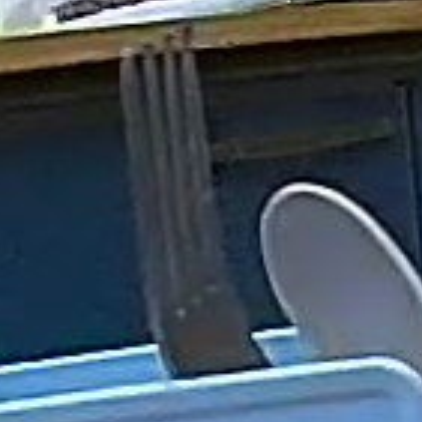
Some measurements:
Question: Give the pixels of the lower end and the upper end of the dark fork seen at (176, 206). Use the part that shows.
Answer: (202, 379) and (151, 33)

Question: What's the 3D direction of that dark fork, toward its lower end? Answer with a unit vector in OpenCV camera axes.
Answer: (0.15, 0.98, 0.15)

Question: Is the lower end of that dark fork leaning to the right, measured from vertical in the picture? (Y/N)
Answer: Y

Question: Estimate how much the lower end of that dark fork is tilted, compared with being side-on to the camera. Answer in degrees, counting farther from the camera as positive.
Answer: 8

